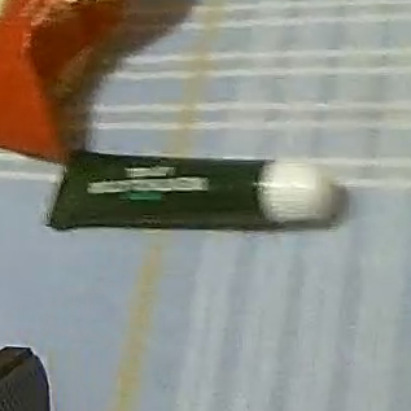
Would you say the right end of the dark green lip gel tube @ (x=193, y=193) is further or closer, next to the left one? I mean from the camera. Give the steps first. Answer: Ends: right (x=339, y=197); left (x=47, y=189)
Axis, left to right (right, down, forward): [0.88, 0.03, -0.48]
Result: Closer.
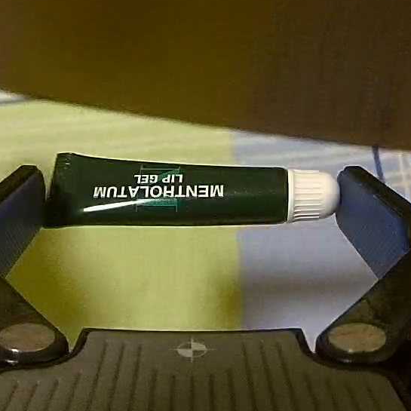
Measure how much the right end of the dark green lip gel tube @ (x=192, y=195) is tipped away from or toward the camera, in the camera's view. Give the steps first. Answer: Ends: right (x=338, y=195); left (x=47, y=188)
Axis, left to right (right, down, forward): [1.00, 0.03, -0.07]
Result: Toward by 6°.
